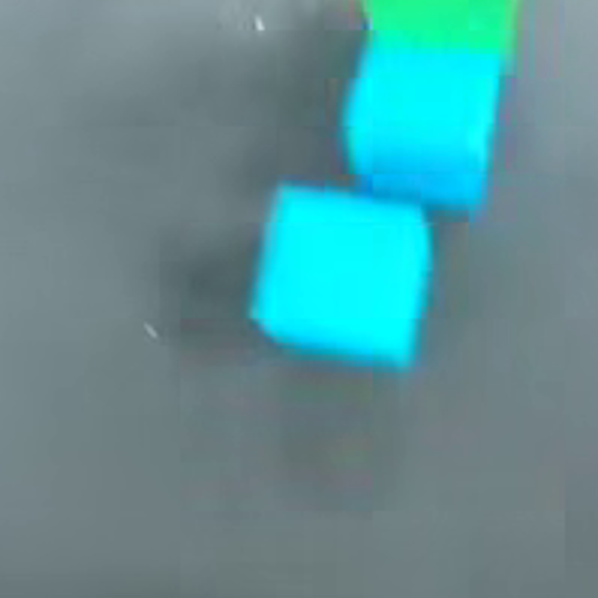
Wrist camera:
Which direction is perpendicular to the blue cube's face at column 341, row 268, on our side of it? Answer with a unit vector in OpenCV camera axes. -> [-0.23, -0.23, -0.95]
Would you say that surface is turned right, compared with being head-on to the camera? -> No
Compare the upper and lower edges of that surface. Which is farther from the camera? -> Upper
